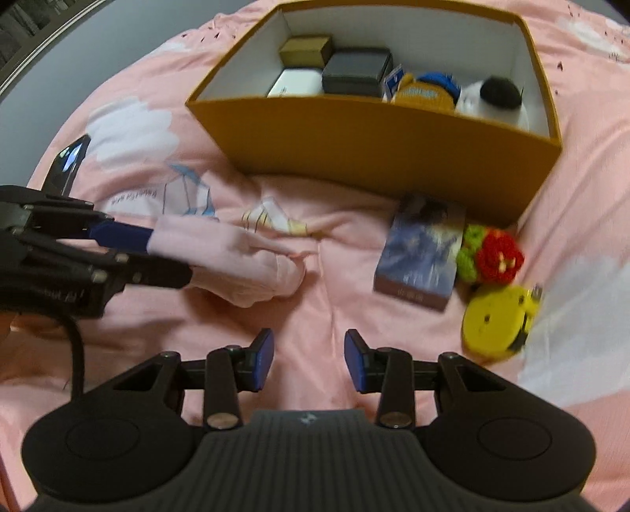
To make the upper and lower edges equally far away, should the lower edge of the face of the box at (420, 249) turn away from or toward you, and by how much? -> turn it away from me by 24°
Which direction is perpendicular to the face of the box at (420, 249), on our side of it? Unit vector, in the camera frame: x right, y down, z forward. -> x=-0.29, y=-0.39, z=-0.87
